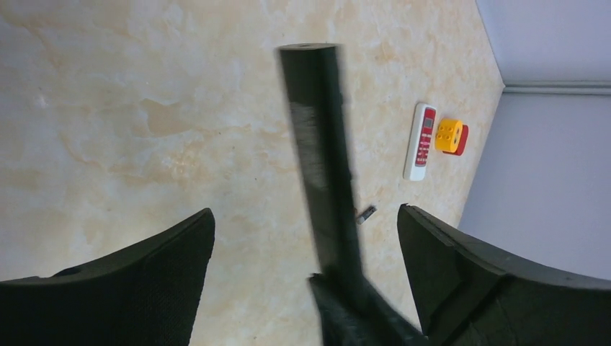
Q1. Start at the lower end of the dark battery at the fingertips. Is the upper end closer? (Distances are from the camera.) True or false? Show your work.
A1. Ends: upper x=307, y=42; lower x=344, y=313
Axis, lower to upper (right, down, forward): [-0.15, -0.86, -0.48]
Result: true

